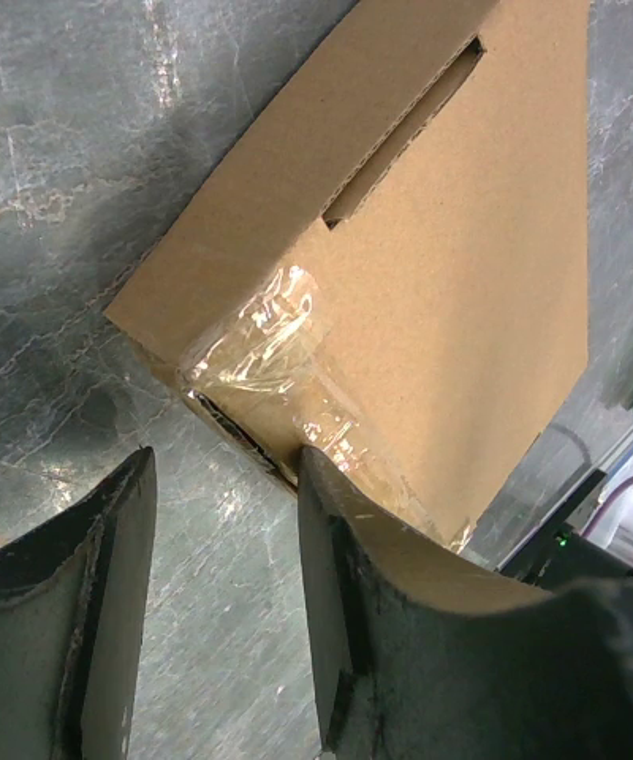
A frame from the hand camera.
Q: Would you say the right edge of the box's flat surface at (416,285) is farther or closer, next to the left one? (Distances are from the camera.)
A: farther
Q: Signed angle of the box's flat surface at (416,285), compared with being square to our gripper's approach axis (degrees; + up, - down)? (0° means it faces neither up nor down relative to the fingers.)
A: 15
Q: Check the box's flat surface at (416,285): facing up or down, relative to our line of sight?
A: down
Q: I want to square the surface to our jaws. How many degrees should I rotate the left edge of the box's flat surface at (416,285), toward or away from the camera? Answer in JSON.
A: {"turn": "away", "degrees": 39}
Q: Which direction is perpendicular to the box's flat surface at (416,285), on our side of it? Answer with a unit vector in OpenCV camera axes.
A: [0.72, 0.43, -0.55]
